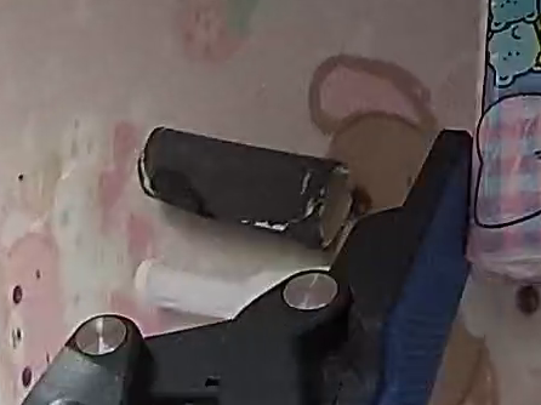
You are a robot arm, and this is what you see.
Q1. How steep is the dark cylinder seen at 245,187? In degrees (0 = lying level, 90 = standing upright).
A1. 3°

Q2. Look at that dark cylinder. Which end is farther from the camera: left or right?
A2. left

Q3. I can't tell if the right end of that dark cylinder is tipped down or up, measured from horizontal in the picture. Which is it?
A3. down

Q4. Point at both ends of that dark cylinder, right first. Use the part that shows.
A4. 353,211 and 138,159

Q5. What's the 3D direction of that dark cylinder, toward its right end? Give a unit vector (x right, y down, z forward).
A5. [0.84, 0.16, -0.52]

